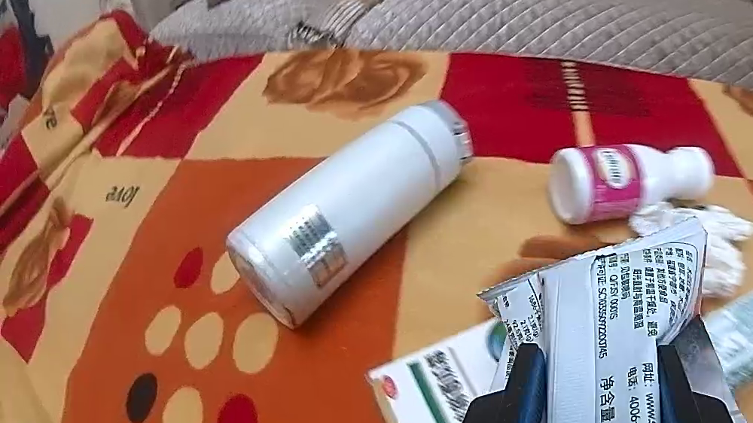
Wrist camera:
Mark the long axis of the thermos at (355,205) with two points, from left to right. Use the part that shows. (255,296) and (464,121)
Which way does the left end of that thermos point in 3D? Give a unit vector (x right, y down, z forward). [-0.69, 0.57, -0.44]
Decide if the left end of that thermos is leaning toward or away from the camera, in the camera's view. toward
